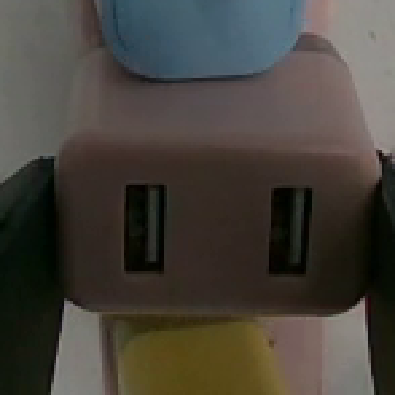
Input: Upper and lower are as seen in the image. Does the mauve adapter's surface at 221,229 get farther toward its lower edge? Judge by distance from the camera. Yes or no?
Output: yes
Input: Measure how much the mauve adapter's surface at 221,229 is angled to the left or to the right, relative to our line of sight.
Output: to the right by 1°
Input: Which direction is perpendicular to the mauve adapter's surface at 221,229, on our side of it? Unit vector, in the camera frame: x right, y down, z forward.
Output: [-0.01, 0.47, -0.88]
